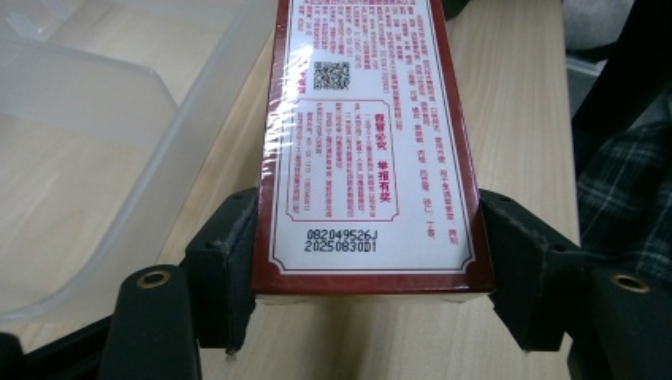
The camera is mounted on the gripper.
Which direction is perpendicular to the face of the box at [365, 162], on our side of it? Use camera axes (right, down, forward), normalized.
x=0.00, y=-0.40, z=-0.92
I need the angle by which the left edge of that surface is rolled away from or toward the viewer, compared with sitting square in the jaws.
0°.
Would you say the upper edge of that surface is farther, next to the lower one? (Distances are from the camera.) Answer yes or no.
Yes.
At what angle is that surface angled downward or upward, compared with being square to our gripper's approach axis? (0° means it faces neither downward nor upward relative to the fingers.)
42° up.
